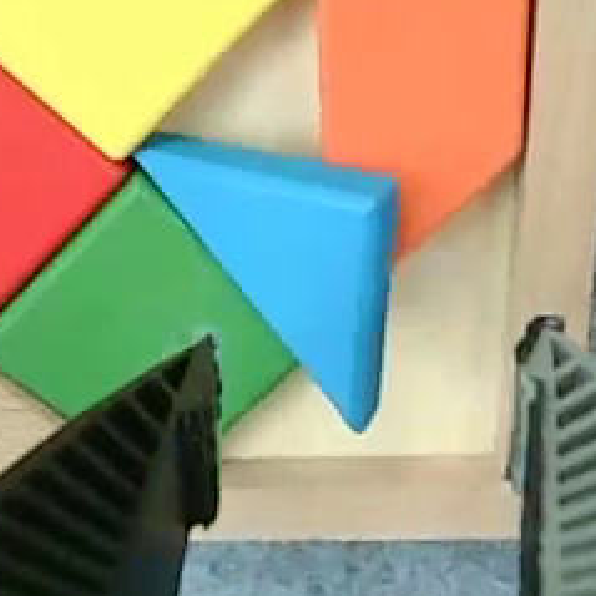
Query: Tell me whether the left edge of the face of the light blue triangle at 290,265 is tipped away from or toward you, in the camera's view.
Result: Away.
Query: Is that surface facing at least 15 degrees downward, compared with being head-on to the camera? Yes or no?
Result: Yes.
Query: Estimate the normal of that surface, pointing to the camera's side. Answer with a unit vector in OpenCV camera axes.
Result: x=-0.32, y=0.51, z=-0.80
